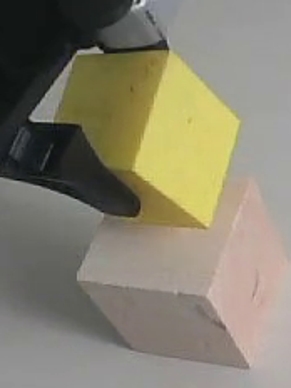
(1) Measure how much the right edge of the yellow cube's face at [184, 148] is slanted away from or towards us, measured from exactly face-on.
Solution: away by 51°
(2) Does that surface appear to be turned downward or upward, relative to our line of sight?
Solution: down
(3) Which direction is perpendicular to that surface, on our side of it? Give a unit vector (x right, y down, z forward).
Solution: [0.74, 0.20, -0.65]
